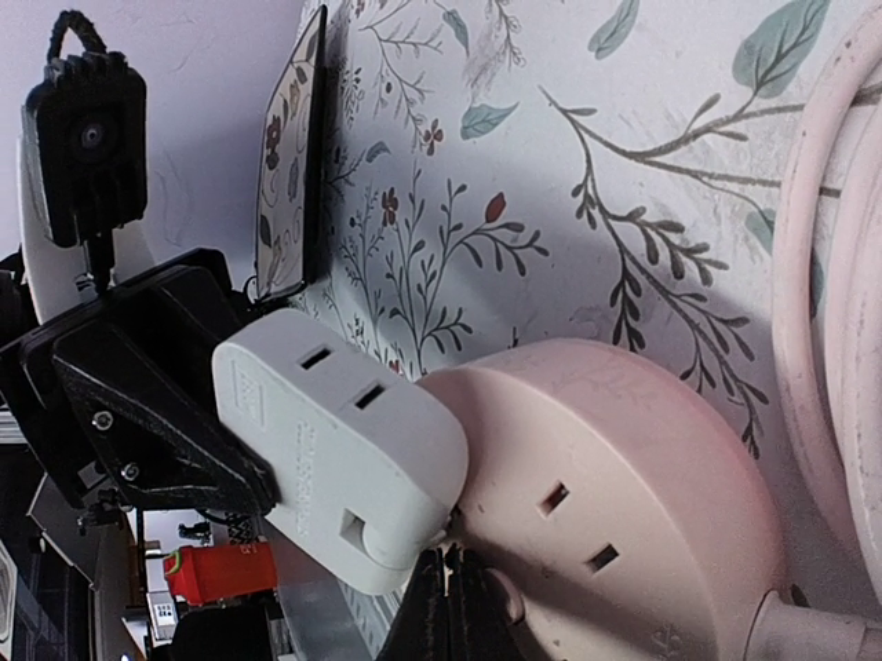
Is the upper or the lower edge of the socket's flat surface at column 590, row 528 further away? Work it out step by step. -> Normal (right, down, forward): (-0.79, 0.14, -0.60)
Result: lower
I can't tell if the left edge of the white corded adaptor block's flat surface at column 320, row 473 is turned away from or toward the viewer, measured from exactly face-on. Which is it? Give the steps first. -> Normal (right, down, forward): (-0.47, 0.40, -0.79)
Result: away
